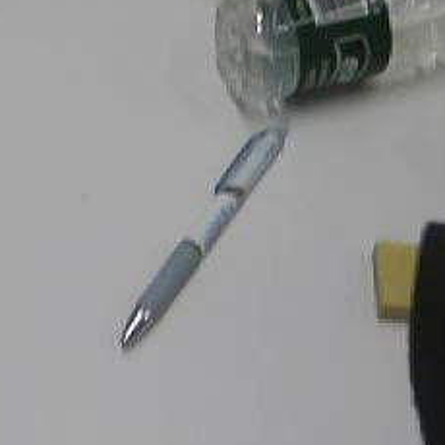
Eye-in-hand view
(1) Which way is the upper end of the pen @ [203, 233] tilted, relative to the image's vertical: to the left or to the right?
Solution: To the right.
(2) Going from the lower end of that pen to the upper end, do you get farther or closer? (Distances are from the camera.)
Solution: Farther.
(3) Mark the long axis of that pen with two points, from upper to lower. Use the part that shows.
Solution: [280, 124] and [123, 348]
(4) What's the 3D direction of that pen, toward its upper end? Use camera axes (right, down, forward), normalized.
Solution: (0.48, -0.68, 0.56)
